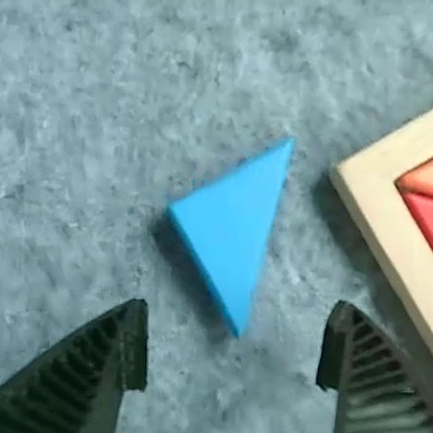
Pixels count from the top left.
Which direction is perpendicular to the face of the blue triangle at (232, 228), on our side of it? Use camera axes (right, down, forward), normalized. (0.14, -0.05, -0.99)
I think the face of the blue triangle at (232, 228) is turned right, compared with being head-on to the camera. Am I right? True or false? True
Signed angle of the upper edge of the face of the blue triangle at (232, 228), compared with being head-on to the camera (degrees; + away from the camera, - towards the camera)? 2
